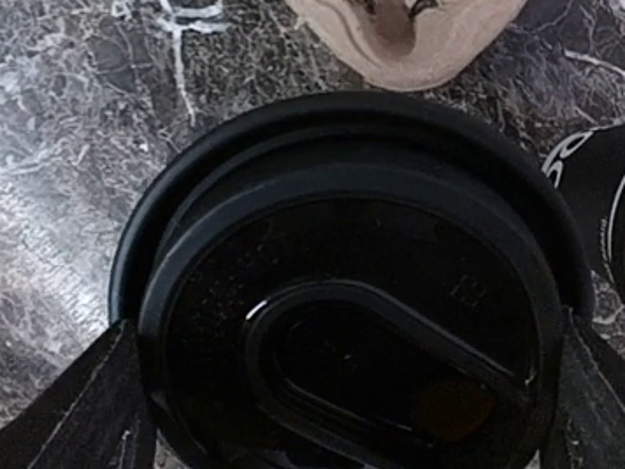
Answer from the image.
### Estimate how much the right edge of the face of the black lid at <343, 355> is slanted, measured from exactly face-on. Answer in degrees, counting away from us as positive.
3

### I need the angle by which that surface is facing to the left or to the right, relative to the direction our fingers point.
4° to the right

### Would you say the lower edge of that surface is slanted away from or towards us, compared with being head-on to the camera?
Away from us

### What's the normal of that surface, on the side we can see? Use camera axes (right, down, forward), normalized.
[0.00, 0.32, -0.95]

